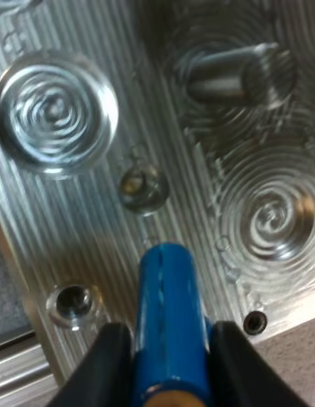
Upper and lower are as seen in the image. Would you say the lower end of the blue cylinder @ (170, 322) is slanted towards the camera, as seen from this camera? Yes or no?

yes

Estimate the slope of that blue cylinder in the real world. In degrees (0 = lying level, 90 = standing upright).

73 deg

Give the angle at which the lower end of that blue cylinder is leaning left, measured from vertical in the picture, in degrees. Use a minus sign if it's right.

-3

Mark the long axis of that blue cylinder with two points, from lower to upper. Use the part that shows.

(175, 406) and (166, 244)

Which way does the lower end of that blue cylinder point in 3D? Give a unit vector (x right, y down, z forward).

x=0.00, y=0.31, z=-0.95

